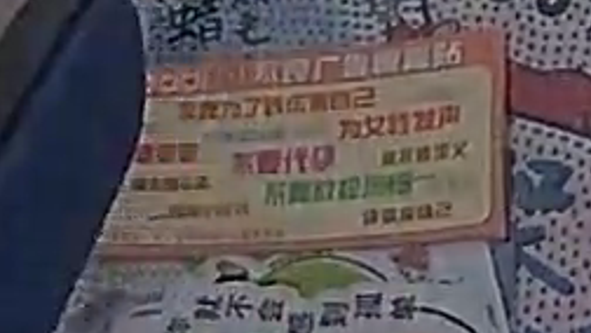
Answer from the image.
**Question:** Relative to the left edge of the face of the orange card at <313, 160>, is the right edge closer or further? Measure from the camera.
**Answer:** closer

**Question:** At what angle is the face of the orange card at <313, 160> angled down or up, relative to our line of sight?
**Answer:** up by 25°

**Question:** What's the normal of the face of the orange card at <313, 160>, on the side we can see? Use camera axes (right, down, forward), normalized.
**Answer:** [-0.39, -0.38, -0.84]

